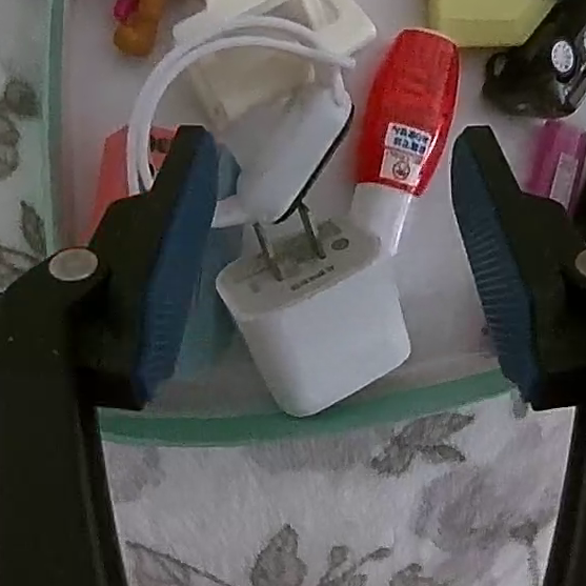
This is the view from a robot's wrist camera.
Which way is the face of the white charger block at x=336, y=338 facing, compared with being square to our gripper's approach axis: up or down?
up
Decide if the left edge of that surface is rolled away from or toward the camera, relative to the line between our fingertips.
toward
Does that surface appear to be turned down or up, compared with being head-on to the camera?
down
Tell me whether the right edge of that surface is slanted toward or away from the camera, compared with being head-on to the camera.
away
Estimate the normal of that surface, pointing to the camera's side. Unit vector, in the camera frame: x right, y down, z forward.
[0.44, 0.51, -0.74]
